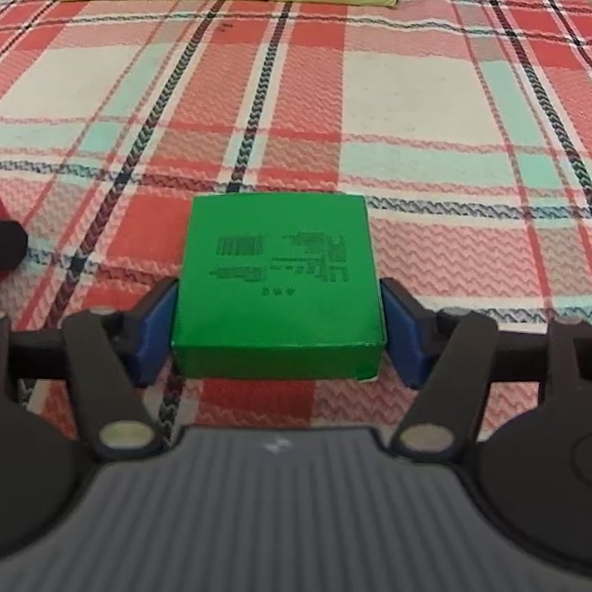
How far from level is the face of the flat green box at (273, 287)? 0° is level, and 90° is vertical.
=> 1 degree
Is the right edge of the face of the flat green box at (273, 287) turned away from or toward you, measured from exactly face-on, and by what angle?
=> Toward me by 2 degrees
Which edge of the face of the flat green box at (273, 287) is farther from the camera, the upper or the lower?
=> The upper edge
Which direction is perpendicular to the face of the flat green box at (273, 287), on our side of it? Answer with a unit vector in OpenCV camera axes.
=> [0.00, -0.56, -0.83]
